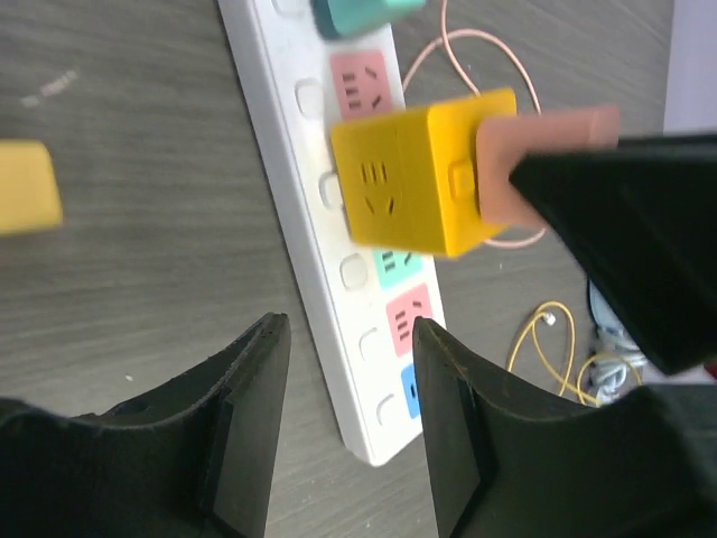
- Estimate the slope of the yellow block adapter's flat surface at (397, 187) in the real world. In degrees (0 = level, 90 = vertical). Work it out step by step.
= Normal (right, down, forward): (-0.73, 0.35, -0.59)
Up: (0.64, 0.08, -0.77)
Result: 89°
